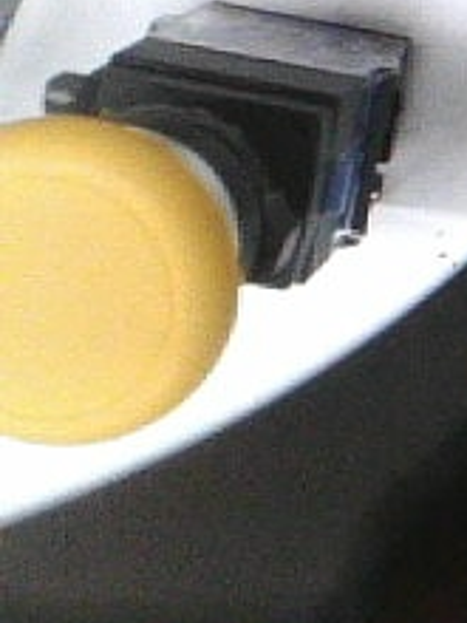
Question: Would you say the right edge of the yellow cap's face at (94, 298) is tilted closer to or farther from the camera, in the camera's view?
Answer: Closer

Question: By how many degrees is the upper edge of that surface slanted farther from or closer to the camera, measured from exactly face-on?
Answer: 23 degrees closer

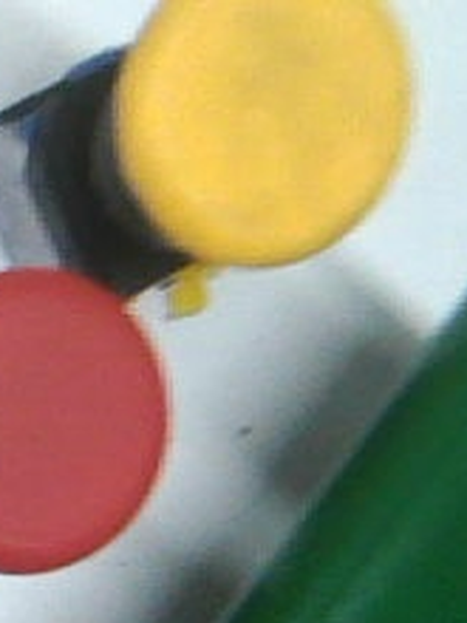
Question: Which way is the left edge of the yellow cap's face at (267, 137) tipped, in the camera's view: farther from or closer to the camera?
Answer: Closer

